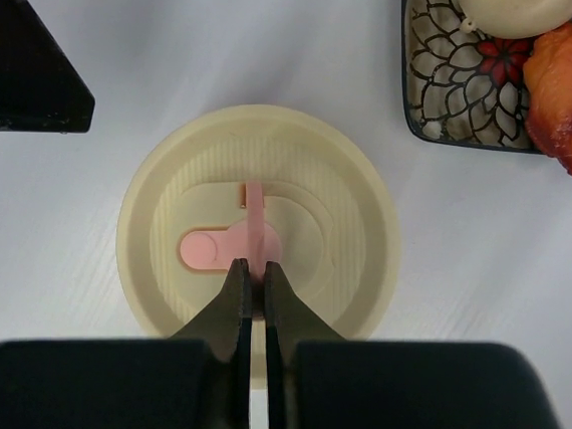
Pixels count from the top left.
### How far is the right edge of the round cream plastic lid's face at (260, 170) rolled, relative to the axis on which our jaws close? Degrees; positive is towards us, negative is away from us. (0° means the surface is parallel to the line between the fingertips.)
6

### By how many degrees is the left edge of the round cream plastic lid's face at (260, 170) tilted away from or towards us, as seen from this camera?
Away by 6 degrees

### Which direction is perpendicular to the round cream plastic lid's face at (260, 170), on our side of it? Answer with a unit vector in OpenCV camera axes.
[-0.05, 0.01, -1.00]

